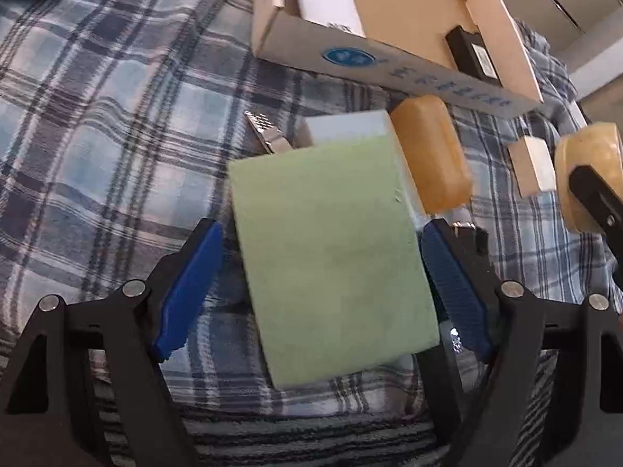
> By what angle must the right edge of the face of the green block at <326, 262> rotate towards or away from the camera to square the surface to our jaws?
turn it towards the camera by 6°
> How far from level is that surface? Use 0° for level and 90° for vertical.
19°
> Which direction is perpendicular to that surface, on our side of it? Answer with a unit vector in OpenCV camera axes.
x=0.08, y=-0.11, z=-0.99
